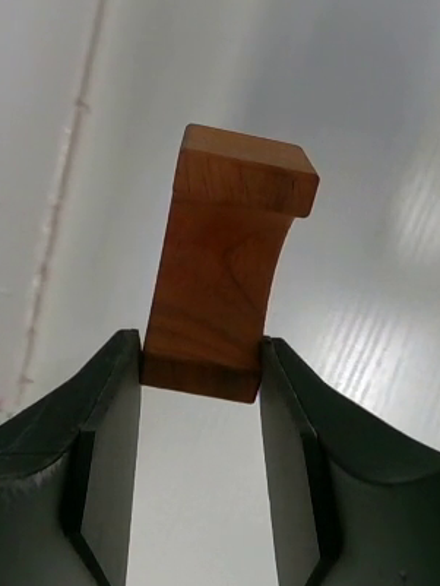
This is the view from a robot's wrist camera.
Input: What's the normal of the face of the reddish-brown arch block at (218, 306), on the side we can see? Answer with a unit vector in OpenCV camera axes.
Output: (0.01, 0.20, -0.98)
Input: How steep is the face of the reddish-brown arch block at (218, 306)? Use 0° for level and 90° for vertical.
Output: 14 degrees
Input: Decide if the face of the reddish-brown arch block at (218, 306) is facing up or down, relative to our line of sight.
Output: Down
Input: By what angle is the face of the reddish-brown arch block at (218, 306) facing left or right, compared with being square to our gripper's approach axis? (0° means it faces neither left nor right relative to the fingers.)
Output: Left by 1 degree
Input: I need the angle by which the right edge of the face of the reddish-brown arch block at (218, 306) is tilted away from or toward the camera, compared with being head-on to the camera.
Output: 0 degrees
